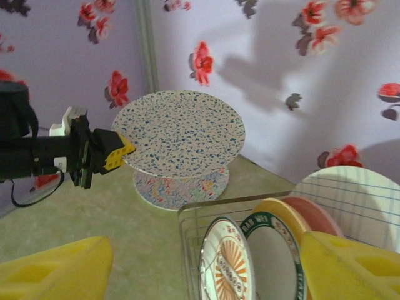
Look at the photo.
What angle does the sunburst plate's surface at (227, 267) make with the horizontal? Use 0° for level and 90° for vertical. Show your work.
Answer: Normal (right, down, forward): (-0.93, -0.17, -0.33)
Up: (0.00, -0.77, -0.64)
Result: 70 degrees
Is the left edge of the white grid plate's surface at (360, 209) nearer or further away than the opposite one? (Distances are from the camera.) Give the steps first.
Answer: Normal (right, down, forward): (-0.89, -0.22, -0.40)
Result: Further away
